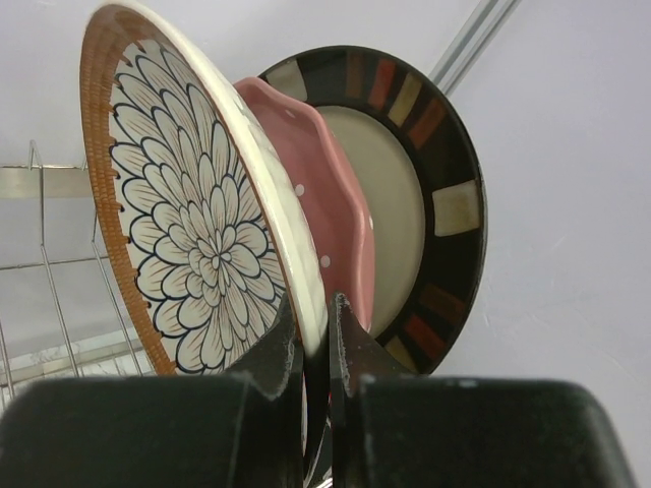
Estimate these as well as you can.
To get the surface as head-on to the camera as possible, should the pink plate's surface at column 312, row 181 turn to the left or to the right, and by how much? turn it 42° right
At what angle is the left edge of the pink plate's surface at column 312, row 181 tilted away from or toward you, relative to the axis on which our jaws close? 41° away
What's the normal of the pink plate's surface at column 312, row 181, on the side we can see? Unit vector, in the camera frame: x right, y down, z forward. x=-0.65, y=0.03, z=-0.76
